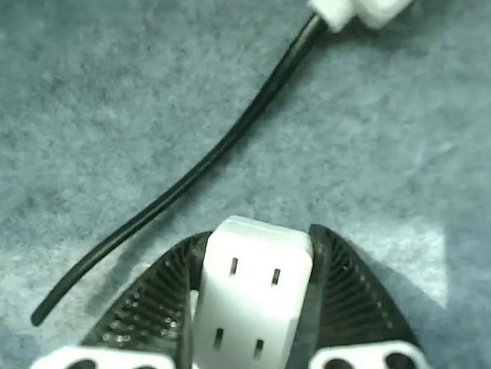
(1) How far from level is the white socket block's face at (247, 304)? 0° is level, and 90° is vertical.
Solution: 5 degrees
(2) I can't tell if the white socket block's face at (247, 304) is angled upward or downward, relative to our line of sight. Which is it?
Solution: down
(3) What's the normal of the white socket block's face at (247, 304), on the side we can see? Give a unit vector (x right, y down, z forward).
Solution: [-0.17, 0.17, -0.97]
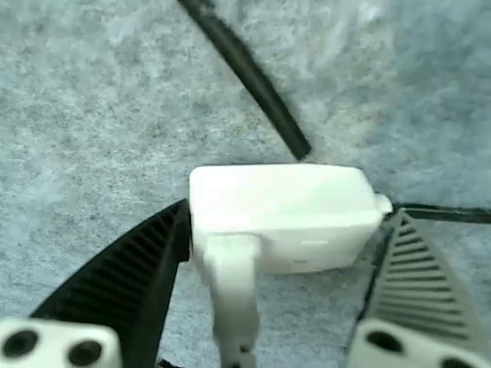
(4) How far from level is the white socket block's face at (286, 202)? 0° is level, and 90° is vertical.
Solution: 72 degrees
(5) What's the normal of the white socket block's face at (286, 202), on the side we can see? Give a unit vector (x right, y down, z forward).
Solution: [-0.03, -0.40, -0.91]
